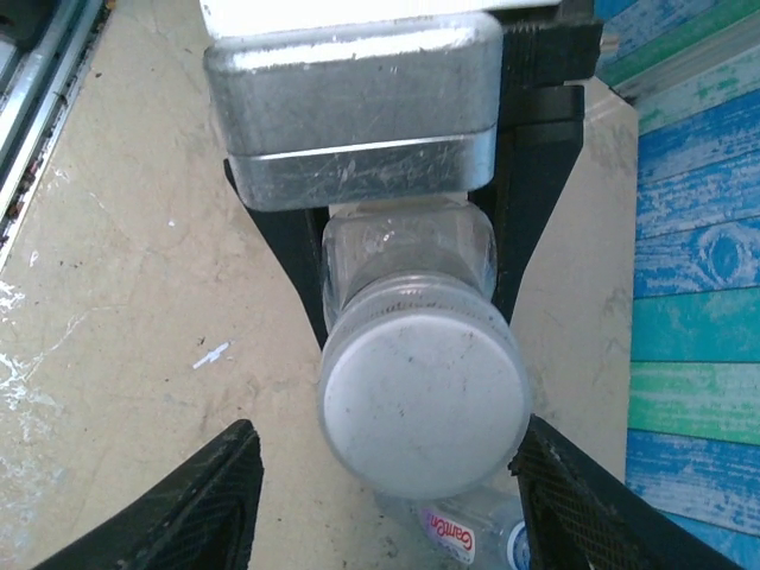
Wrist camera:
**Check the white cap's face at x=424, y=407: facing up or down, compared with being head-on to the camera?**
down

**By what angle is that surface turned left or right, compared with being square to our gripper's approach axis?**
left by 1 degree

